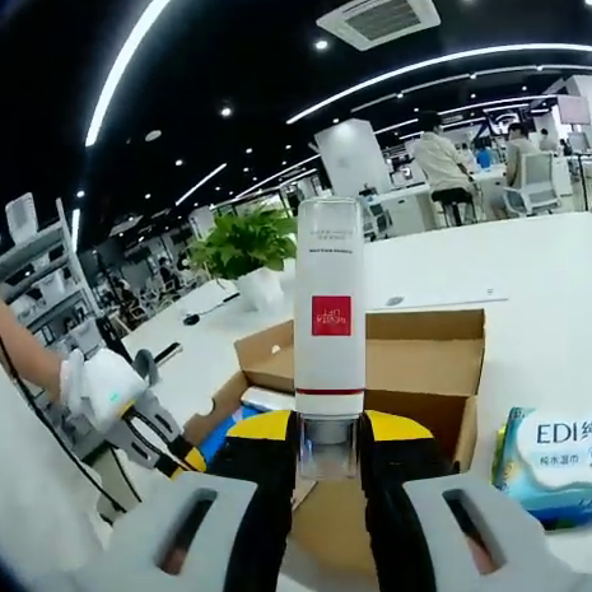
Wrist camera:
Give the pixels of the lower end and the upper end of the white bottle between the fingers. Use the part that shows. [324, 479] and [332, 197]
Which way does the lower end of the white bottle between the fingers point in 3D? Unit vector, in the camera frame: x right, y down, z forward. [-0.04, 0.99, -0.11]
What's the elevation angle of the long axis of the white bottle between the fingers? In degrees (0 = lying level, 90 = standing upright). 55 degrees
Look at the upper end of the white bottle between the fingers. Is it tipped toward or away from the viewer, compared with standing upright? away
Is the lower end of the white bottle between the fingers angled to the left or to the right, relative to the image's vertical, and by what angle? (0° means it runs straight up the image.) left by 2 degrees
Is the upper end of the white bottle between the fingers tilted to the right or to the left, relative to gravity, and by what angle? right by 26 degrees
